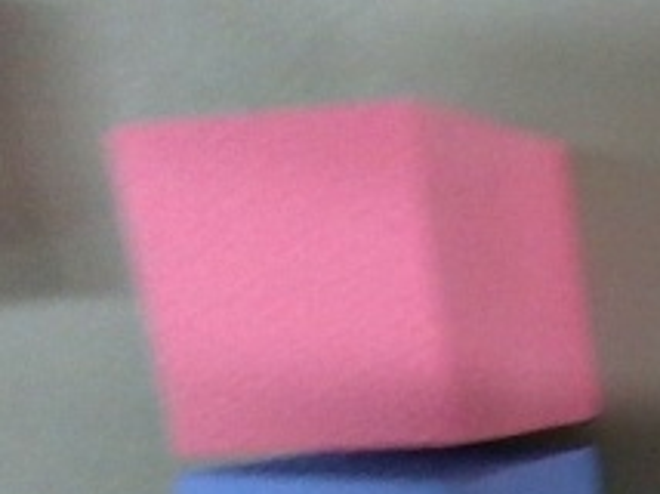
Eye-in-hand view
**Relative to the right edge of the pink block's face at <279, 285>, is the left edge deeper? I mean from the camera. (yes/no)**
Yes

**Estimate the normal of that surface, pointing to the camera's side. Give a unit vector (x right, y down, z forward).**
x=-0.59, y=0.02, z=-0.81

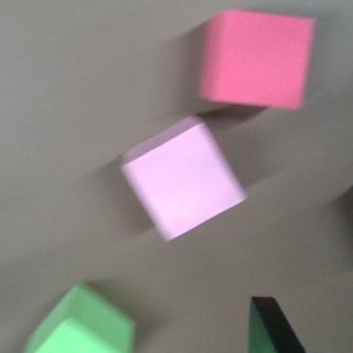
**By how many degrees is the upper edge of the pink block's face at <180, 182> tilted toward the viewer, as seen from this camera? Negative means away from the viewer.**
16

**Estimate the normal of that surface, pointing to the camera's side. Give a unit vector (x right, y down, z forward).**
x=0.07, y=0.27, z=-0.96

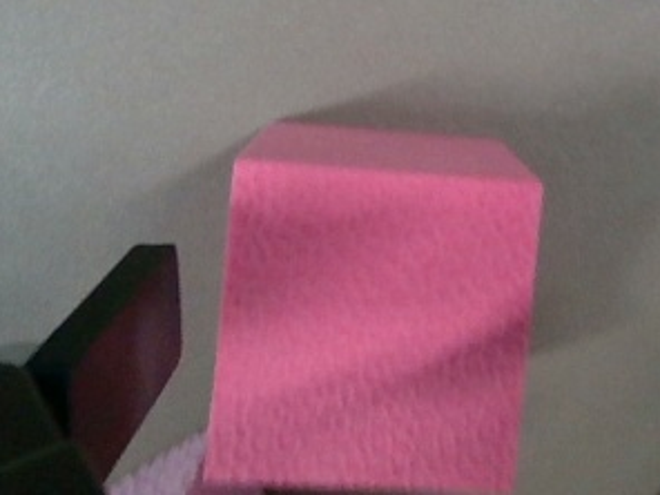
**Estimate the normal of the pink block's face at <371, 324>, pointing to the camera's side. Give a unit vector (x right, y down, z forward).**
x=-0.06, y=0.25, z=-0.97

